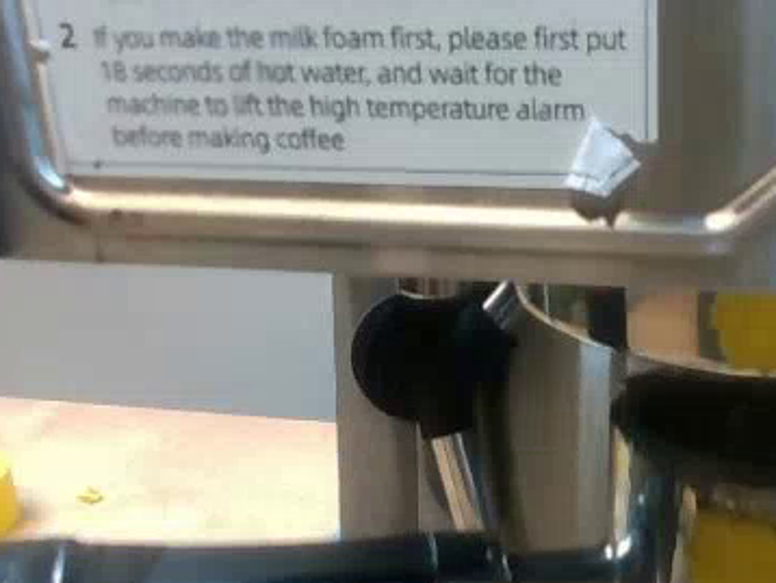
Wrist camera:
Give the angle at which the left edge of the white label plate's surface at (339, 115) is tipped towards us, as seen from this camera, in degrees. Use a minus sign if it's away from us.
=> -16
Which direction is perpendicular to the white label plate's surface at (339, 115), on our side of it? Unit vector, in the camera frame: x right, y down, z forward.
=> [-0.24, 0.24, -0.94]
